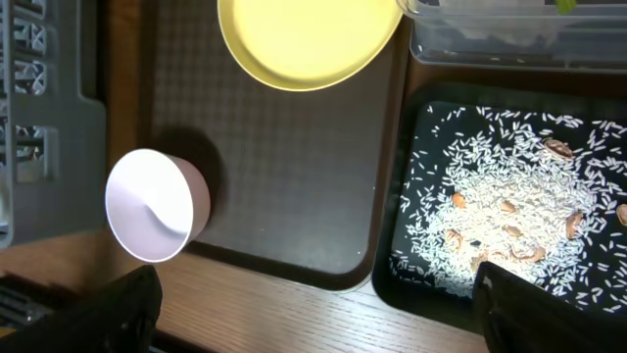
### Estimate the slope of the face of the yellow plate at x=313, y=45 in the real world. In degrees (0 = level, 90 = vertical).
1°

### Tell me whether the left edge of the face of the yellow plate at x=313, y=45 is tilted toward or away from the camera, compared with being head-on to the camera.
away from the camera

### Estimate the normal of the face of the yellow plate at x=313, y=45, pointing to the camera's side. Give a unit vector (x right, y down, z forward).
x=-0.31, y=0.06, z=-0.95

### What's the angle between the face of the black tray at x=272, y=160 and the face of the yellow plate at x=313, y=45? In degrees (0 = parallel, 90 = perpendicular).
1°

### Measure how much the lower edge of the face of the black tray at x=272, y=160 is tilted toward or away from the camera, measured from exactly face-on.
away from the camera by 2°

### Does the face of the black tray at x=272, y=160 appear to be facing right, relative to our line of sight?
no

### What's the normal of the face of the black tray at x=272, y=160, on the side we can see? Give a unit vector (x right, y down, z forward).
x=-0.33, y=0.07, z=-0.94

